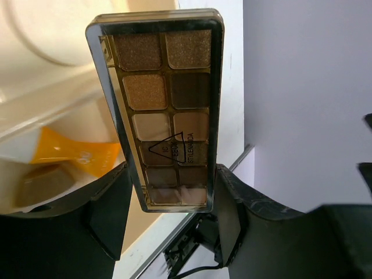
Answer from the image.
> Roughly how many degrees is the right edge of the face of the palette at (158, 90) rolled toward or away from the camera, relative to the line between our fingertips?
2 degrees toward the camera
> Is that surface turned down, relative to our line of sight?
yes
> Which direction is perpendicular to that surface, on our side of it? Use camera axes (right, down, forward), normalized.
[-0.03, 0.65, -0.76]
